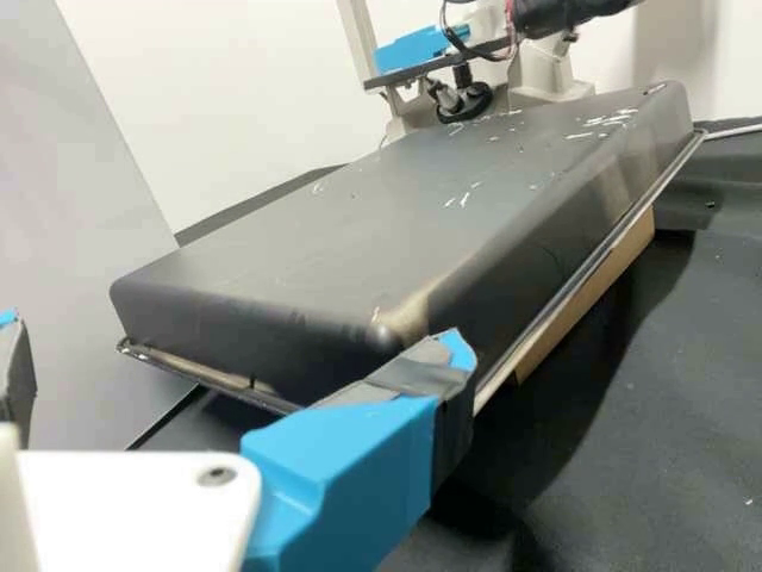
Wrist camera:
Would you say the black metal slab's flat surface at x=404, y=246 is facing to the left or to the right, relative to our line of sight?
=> Left
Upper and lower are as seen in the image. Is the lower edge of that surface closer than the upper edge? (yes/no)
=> Yes
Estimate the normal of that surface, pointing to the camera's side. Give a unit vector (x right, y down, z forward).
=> [-0.29, -0.87, -0.39]
